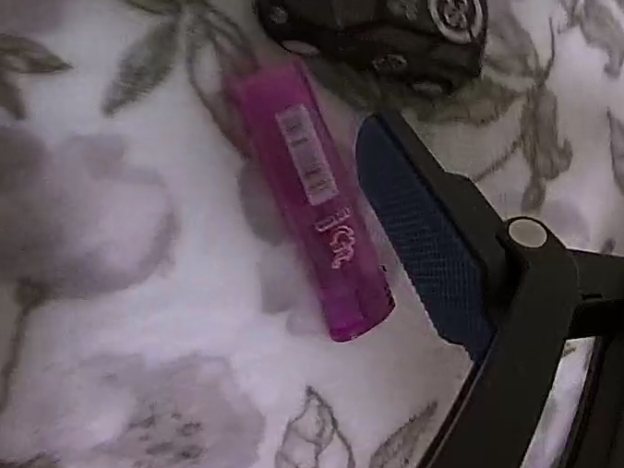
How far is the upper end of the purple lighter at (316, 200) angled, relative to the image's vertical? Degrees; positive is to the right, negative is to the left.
-24
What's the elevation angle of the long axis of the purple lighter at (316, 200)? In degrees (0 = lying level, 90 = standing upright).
0 deg
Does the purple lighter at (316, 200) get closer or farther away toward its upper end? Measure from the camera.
closer
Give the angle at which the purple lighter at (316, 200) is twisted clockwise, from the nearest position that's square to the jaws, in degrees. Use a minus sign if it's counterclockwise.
-28
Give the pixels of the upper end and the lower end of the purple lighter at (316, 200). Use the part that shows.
(256, 69) and (372, 331)
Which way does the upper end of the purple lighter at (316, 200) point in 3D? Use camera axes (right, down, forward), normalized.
x=-0.40, y=-0.87, z=-0.29
